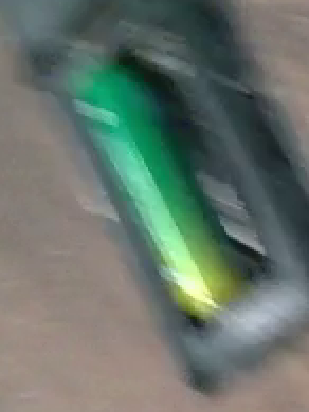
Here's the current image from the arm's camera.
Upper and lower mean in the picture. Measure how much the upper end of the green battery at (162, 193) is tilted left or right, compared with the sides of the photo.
left by 26 degrees
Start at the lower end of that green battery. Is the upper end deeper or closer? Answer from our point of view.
deeper
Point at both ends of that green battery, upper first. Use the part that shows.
(97, 60) and (220, 314)
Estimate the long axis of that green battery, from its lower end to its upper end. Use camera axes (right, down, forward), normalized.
(-0.39, -0.82, 0.41)
